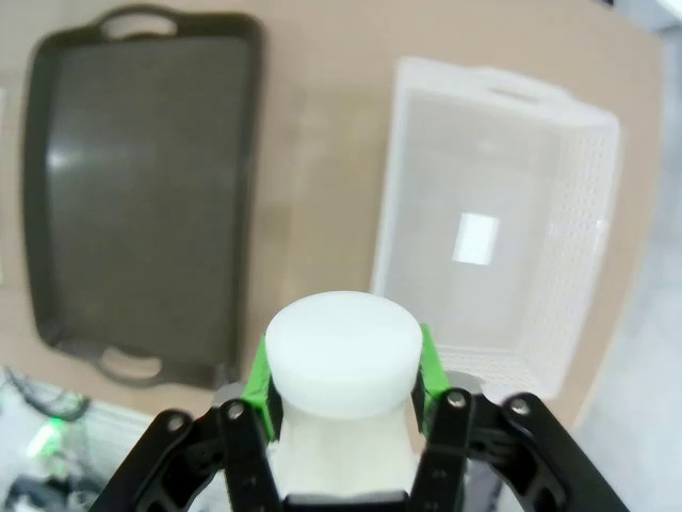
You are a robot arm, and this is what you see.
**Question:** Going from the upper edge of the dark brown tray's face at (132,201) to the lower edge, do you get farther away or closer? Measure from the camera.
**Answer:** farther away

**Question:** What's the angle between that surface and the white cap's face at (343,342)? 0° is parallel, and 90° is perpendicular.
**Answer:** 74 degrees

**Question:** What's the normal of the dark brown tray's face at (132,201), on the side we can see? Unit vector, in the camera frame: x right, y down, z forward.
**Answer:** (0.02, 0.27, -0.96)

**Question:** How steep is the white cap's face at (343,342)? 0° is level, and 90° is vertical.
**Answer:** 75 degrees

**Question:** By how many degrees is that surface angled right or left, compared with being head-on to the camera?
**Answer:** 1 degree right

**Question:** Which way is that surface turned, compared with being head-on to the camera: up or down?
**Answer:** up

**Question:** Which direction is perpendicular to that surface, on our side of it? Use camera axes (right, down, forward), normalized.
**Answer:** (0.01, -0.85, -0.52)

